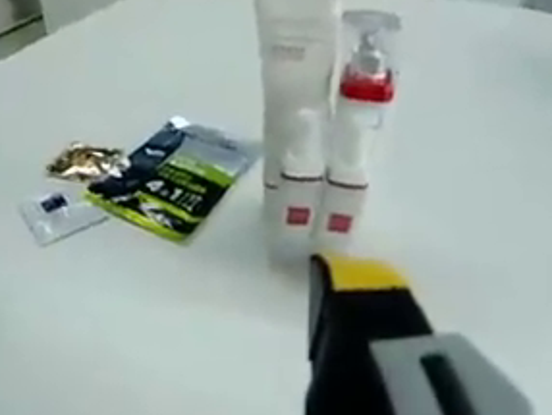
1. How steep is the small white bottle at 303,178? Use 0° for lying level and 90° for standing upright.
82 deg.
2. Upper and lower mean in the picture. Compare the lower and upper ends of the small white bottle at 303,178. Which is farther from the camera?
Lower.
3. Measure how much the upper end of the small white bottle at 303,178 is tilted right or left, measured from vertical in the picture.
6 deg right.
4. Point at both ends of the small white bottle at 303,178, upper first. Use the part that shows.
307,108 and 294,246
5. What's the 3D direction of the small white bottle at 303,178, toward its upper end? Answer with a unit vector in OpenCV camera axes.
x=0.06, y=-0.83, z=-0.56
